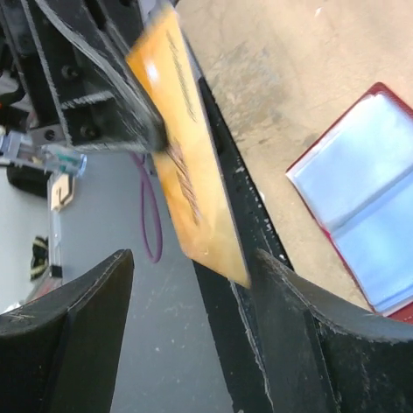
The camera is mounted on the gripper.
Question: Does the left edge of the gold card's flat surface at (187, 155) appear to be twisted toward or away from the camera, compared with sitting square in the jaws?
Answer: away from the camera

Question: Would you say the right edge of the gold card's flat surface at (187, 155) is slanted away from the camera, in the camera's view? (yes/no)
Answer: no

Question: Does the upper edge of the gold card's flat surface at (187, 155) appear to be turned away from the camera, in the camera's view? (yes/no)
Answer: no

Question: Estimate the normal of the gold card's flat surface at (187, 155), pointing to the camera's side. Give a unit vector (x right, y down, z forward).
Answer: (-0.83, 0.31, -0.46)

